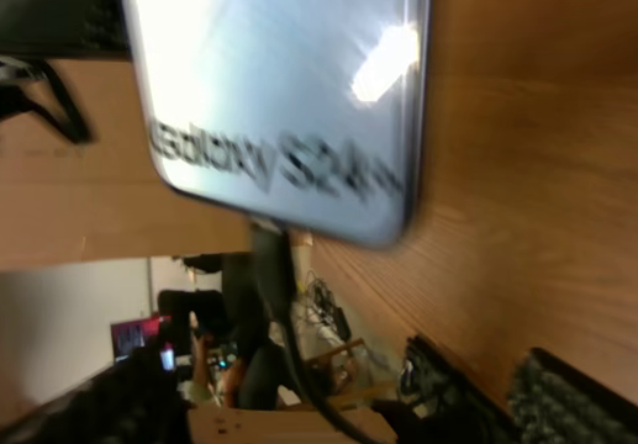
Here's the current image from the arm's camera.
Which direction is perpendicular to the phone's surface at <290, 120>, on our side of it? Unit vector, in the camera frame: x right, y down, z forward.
(-0.62, 0.25, -0.74)
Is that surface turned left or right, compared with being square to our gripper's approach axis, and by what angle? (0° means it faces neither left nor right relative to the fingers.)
34 degrees left
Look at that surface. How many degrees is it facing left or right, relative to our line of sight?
42 degrees left
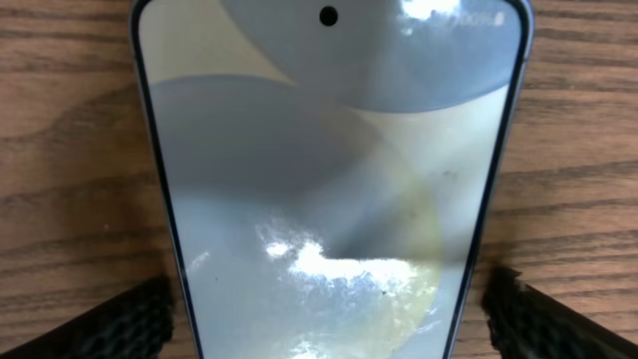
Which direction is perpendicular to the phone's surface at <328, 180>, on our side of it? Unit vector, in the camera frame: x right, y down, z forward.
(-0.01, 0.39, -0.92)
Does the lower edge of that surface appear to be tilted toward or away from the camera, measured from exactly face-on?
Away
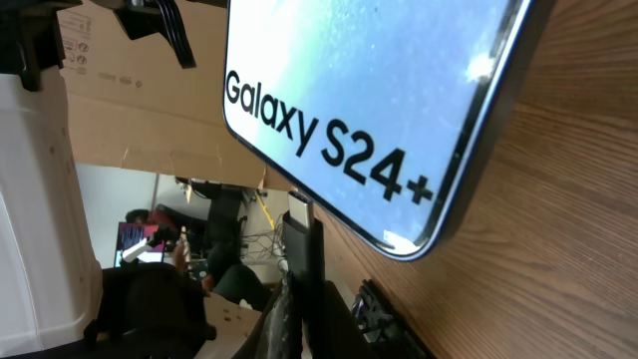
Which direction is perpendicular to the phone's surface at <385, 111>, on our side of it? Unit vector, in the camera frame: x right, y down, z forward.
(-0.75, 0.09, -0.65)
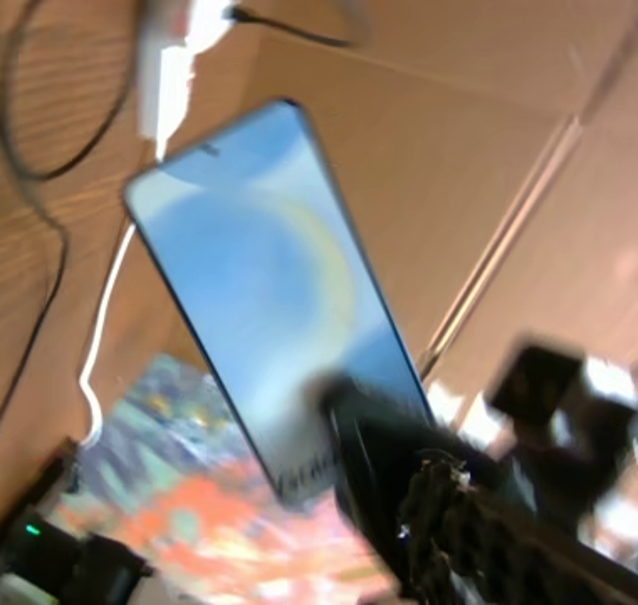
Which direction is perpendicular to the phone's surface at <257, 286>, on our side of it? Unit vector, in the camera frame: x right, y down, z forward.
(0.41, 0.16, -0.90)
